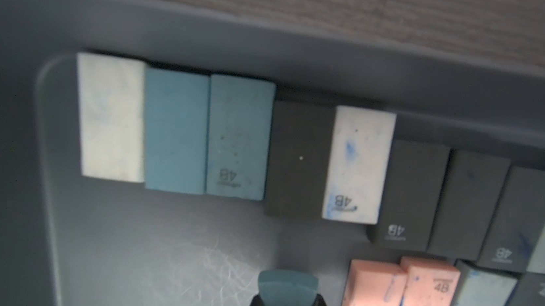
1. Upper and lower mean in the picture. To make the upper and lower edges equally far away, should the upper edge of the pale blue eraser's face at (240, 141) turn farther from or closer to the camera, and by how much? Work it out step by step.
Normal (right, down, forward): (-0.07, 0.12, -0.99)
Result: turn it 4 degrees farther from the camera
